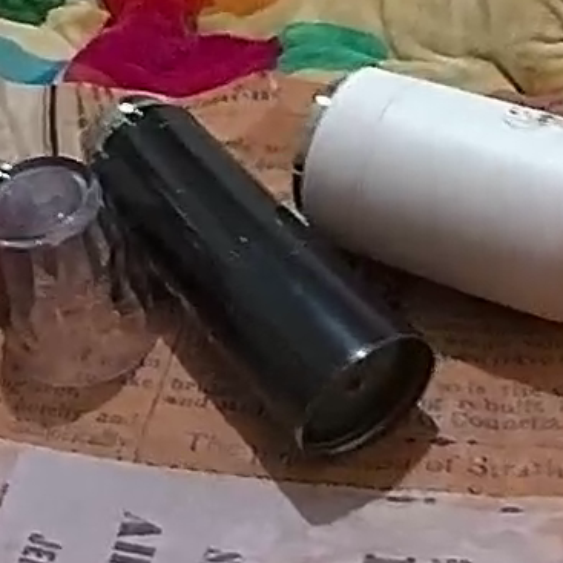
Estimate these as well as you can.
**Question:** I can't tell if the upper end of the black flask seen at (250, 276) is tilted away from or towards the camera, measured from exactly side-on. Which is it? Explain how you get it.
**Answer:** Ends: upper (114, 116); lower (389, 431)
Axis, lower to upper (right, down, forward): (-0.54, -0.60, 0.59)
Result: Away.

